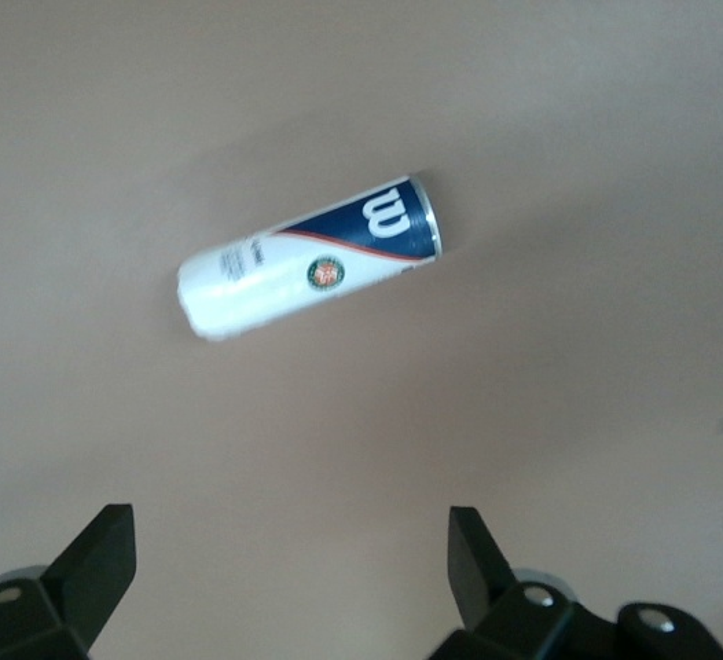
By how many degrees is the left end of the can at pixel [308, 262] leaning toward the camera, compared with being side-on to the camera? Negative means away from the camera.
-4
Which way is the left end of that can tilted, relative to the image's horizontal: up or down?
Down
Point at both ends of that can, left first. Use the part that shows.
[185, 312] and [433, 211]
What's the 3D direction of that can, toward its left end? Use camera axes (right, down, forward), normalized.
x=-0.93, y=0.36, z=0.02
